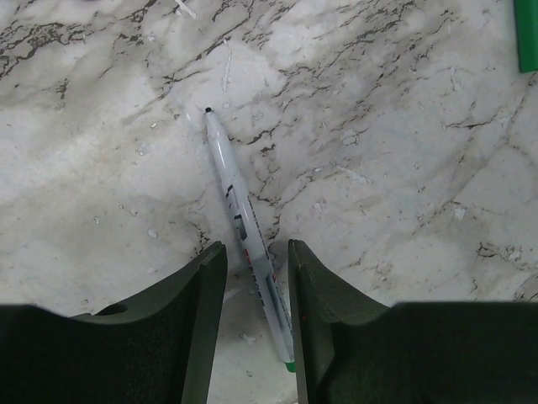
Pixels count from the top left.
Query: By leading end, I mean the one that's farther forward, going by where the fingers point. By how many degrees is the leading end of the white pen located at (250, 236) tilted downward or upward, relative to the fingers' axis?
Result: 54 deg up
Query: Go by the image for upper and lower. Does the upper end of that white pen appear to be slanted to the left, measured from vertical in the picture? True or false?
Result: true
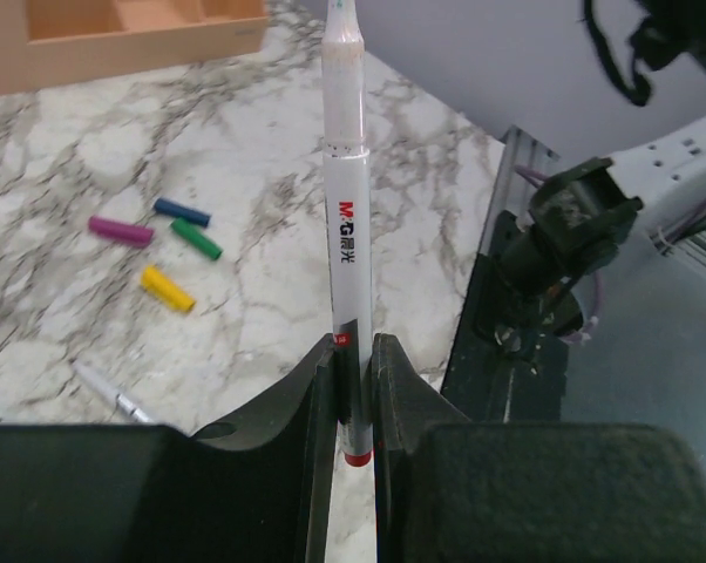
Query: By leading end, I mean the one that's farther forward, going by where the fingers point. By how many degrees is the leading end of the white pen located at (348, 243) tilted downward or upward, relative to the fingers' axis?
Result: 69 deg up
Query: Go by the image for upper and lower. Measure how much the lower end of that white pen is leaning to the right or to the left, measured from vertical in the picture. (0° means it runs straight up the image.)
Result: 2 deg right
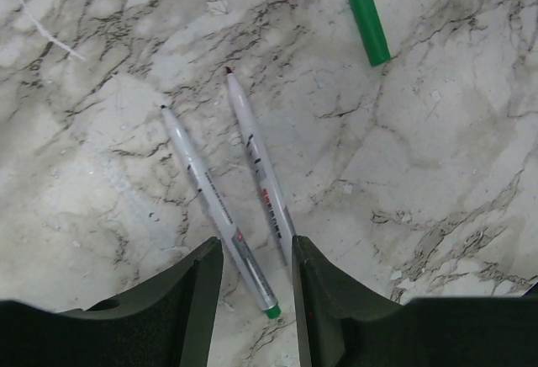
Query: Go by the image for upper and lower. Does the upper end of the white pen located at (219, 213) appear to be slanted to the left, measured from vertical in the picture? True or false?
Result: true
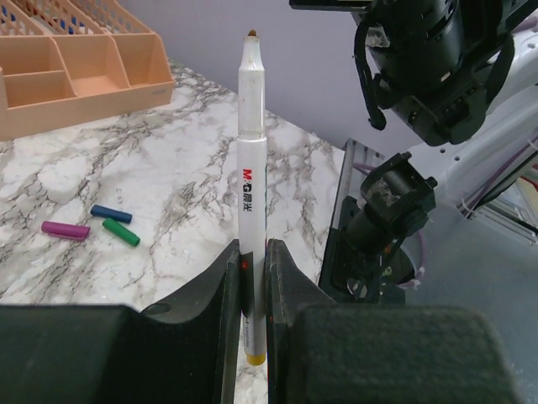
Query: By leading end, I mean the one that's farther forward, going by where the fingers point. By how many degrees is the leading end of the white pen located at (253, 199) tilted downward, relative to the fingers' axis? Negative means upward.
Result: -60
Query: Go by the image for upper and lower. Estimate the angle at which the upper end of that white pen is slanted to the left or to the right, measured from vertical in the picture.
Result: 1 deg left
